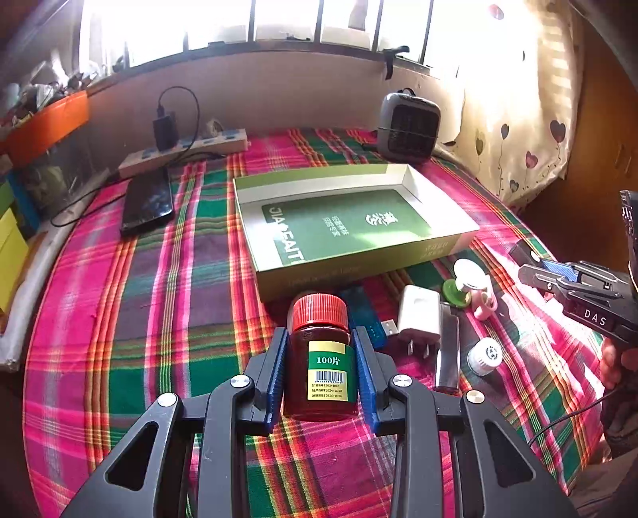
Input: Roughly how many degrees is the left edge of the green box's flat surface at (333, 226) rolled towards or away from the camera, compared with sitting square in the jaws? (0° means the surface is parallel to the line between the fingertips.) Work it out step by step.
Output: Normal (right, down, forward): [0.09, -0.69, -0.72]
Line between the fingertips: [1.00, 0.01, 0.02]
Result: Towards the camera by 4 degrees.
